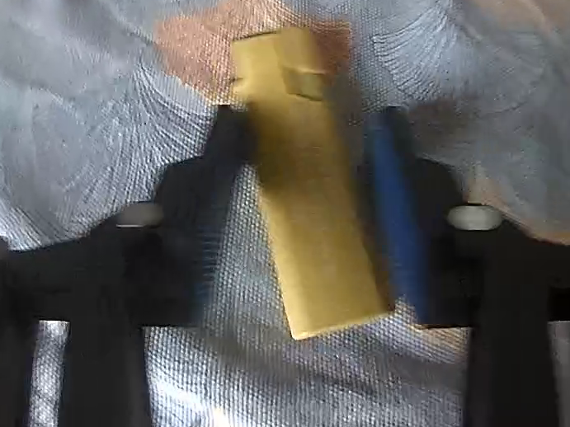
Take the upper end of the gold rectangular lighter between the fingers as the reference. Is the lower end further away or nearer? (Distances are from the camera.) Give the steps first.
Ends: lower x=342, y=330; upper x=269, y=32
Axis, upper to lower (right, down, forward): (0.21, 0.96, -0.16)
Result: nearer
